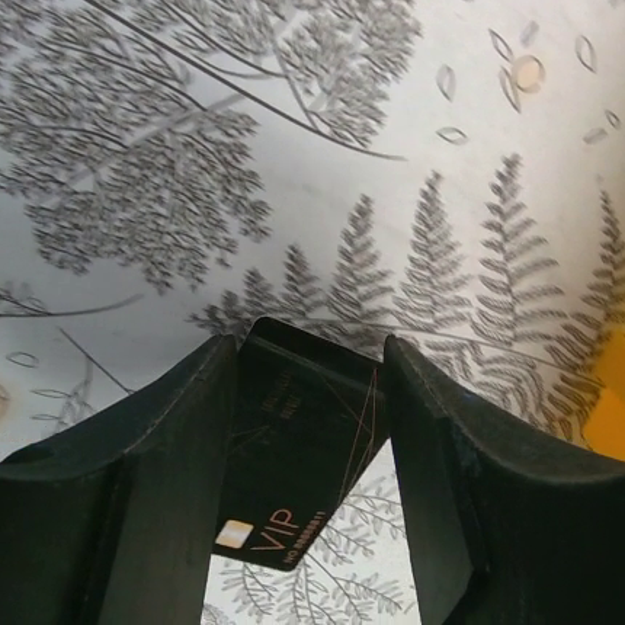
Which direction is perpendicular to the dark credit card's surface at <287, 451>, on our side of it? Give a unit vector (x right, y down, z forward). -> [0.07, 0.46, -0.89]
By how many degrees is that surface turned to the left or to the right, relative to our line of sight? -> Right by 2 degrees.
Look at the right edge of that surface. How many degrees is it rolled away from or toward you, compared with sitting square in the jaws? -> Away by 4 degrees.
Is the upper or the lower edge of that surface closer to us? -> Upper.
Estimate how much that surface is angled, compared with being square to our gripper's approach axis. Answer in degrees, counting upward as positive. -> 26
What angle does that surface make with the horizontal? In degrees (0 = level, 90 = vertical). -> 4 degrees.
